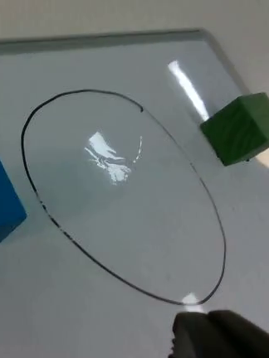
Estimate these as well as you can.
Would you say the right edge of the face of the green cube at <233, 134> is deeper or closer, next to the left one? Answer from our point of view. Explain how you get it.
Normal (right, down, forward): (-0.61, 0.23, -0.76)
Result: closer
